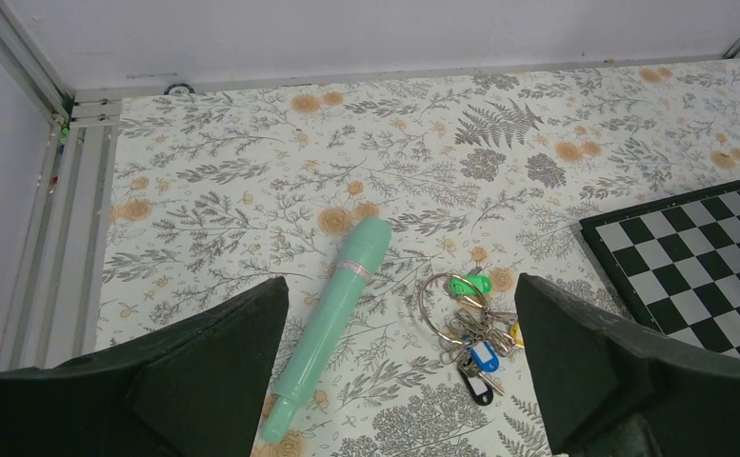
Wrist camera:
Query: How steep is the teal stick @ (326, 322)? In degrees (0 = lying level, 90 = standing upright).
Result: 5 degrees
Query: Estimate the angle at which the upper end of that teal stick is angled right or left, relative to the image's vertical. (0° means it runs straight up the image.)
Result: right by 27 degrees
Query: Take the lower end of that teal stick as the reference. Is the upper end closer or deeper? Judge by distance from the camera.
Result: deeper
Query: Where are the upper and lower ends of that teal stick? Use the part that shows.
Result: (378, 218) and (267, 441)
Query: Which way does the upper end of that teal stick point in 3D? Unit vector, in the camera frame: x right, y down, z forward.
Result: x=0.41, y=-0.81, z=0.42
